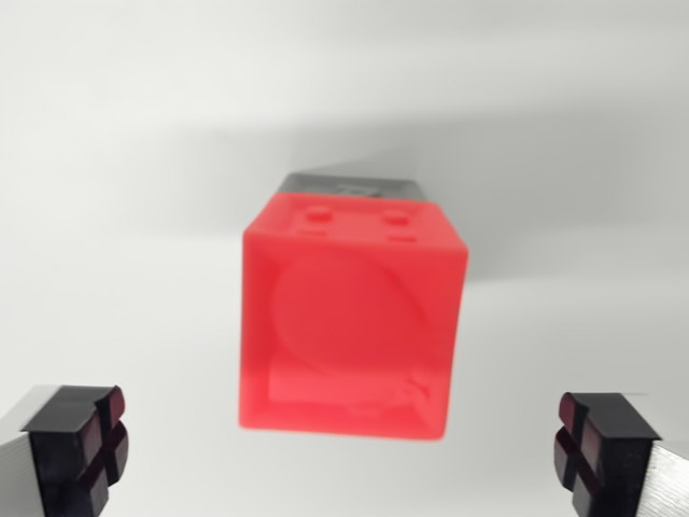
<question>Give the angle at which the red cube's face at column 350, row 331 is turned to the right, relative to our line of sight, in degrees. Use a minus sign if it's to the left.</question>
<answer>-2</answer>
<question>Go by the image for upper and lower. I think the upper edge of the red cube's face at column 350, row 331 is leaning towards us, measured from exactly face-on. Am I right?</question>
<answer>Yes</answer>
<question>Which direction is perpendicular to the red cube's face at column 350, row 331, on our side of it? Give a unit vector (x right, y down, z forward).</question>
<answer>[-0.04, 0.27, -0.96]</answer>
